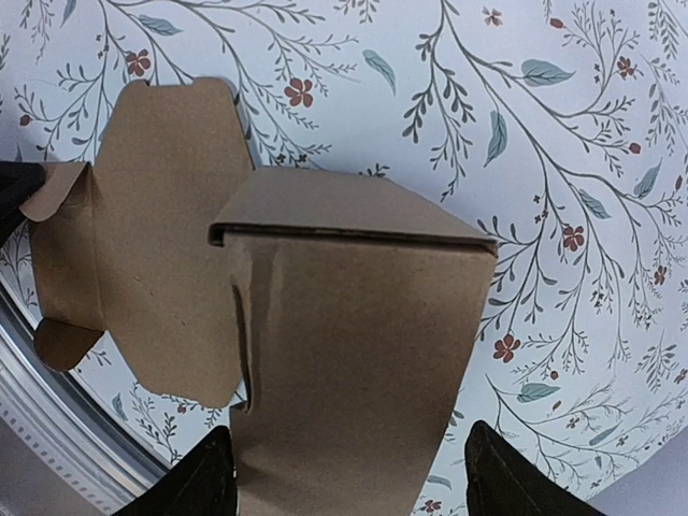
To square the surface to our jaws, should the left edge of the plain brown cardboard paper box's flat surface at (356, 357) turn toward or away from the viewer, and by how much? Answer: turn it 1° away from the viewer
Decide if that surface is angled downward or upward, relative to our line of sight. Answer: downward
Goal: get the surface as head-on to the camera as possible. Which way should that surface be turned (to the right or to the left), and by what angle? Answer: turn it 2° to the left
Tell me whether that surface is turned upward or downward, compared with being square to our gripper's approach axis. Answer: upward
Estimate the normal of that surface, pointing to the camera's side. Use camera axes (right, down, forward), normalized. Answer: [0.01, 0.27, -0.96]
